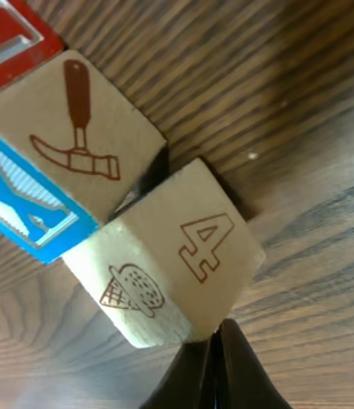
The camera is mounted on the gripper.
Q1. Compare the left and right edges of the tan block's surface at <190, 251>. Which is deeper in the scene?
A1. The right edge.

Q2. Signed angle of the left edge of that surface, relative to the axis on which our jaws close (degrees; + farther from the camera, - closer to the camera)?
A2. -36

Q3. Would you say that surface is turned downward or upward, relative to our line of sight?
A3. Upward.

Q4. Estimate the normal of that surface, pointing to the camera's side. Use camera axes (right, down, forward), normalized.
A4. (0.51, -0.24, -0.82)

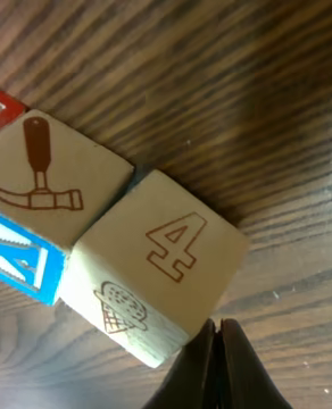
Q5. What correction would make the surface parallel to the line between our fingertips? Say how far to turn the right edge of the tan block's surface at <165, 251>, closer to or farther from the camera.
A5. Turn it 20 degrees closer to the camera.

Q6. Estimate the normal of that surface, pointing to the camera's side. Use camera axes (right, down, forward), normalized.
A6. (0.22, -0.44, -0.87)

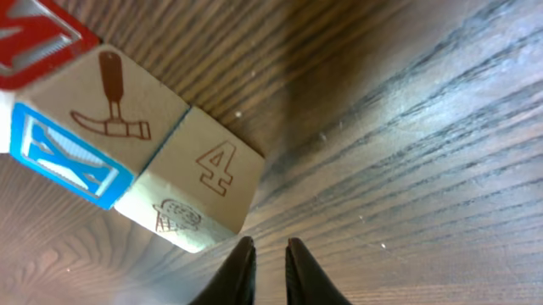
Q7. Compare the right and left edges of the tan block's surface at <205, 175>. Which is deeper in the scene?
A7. The right edge.

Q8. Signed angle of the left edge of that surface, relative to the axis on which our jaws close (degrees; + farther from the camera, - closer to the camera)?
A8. -38

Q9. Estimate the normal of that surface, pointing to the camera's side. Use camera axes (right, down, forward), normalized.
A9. (0.62, -0.40, -0.67)

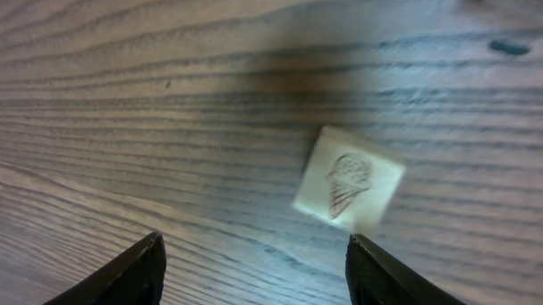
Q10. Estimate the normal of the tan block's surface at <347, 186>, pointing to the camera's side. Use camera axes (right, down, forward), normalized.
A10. (-0.18, 0.20, -0.96)

